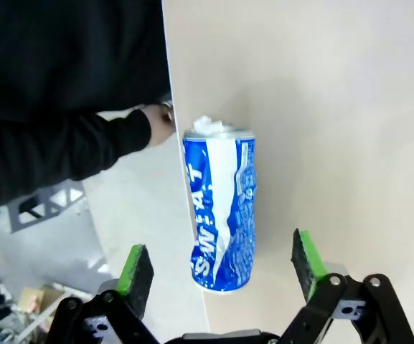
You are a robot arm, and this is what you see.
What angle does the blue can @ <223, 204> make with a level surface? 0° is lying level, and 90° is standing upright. 2 deg.
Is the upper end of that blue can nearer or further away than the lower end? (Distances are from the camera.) Nearer.
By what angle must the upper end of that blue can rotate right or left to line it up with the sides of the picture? Turn it right by 1 deg.
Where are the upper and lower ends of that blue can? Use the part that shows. <221, 115> and <225, 292>
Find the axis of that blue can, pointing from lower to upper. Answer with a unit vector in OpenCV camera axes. (-0.04, -0.95, -0.32)
